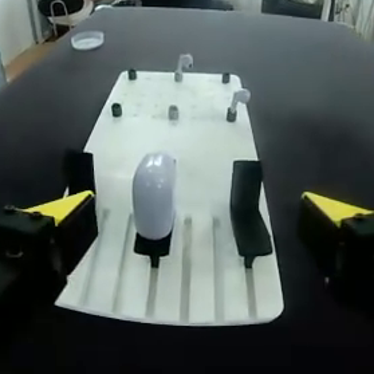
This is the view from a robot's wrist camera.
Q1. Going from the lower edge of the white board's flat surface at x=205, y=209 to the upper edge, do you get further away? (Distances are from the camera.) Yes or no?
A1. Yes.

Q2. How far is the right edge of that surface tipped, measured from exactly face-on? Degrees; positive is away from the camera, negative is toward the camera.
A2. 4

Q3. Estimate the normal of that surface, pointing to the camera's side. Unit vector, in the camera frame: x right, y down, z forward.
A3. [0.02, -0.64, -0.77]

